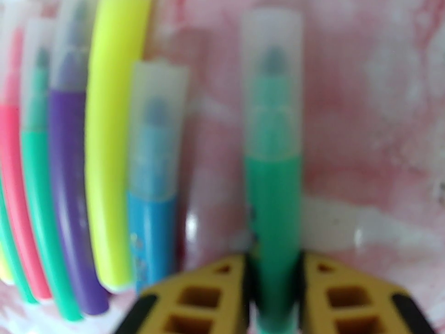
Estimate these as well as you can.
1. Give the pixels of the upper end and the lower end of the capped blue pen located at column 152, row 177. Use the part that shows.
column 163, row 60 and column 154, row 293
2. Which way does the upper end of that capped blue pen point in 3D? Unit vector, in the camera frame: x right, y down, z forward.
[0.11, -0.96, -0.25]
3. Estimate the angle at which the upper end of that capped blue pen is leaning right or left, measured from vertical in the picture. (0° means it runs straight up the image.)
right by 2°
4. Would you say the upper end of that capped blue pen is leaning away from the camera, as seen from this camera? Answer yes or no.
no
